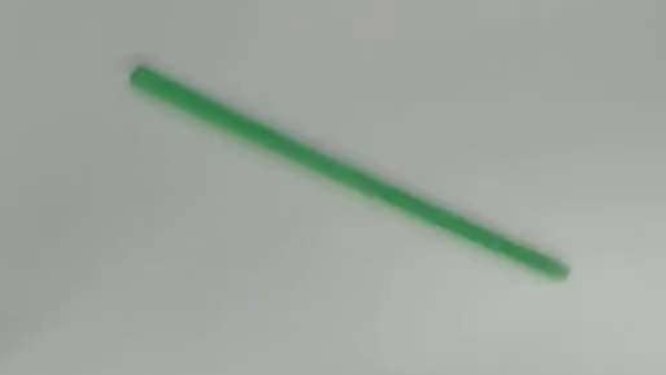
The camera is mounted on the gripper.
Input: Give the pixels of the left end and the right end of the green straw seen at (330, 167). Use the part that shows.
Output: (130, 75) and (567, 276)
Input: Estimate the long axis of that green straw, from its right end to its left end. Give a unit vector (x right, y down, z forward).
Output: x=-0.69, y=-0.38, z=-0.61
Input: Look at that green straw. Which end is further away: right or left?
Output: the right end
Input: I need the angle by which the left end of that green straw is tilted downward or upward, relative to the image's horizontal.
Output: upward by 25 degrees
